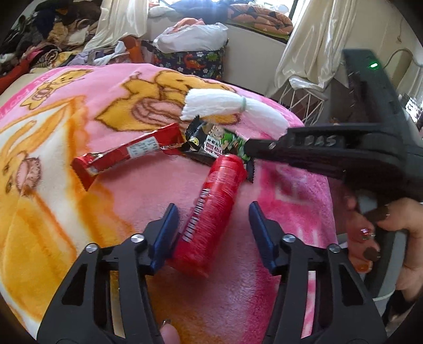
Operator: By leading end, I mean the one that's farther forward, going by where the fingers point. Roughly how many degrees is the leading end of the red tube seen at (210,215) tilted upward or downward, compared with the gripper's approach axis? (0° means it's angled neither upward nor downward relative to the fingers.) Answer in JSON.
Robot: {"direction": "up", "degrees": 34}
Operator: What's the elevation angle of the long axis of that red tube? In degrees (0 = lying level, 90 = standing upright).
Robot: 7°
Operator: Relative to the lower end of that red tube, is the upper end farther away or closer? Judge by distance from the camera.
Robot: farther away
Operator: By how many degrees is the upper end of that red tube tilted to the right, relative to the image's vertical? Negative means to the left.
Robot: 23
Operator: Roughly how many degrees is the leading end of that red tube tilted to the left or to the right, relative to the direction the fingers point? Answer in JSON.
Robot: {"direction": "right", "degrees": 25}
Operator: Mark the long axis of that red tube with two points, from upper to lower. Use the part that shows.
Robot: (235,155) and (184,273)
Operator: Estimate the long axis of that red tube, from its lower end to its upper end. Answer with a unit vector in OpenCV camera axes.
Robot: [0.35, -0.72, 0.60]
